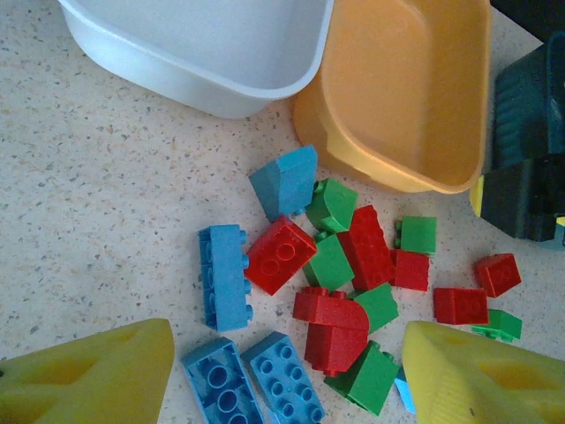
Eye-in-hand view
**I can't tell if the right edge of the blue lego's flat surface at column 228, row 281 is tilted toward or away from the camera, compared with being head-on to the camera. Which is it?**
away from the camera

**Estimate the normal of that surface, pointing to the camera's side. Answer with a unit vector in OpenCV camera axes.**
(0.42, -0.15, -0.90)

